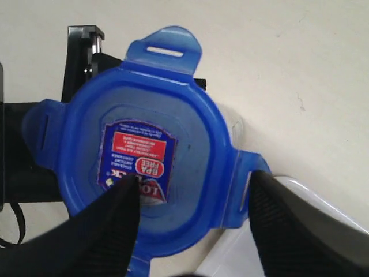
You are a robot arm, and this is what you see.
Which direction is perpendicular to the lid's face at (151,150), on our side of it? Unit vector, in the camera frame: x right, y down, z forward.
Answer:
(-0.25, 0.08, -0.97)
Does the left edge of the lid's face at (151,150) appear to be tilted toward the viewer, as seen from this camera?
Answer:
No
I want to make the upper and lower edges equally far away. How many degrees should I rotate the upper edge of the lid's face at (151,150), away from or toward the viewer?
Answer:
Turn it 8° away from the viewer
